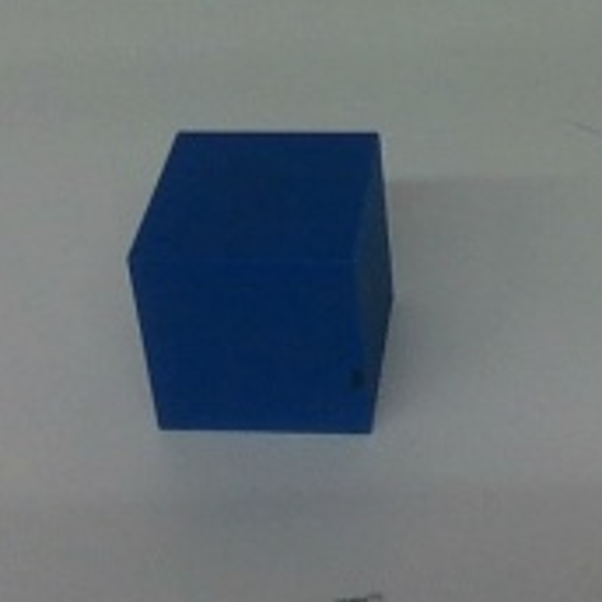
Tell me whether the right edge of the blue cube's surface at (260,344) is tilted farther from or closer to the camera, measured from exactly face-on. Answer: closer
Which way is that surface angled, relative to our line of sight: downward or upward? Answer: down
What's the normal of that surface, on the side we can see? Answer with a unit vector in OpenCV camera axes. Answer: (-0.15, 0.66, -0.74)
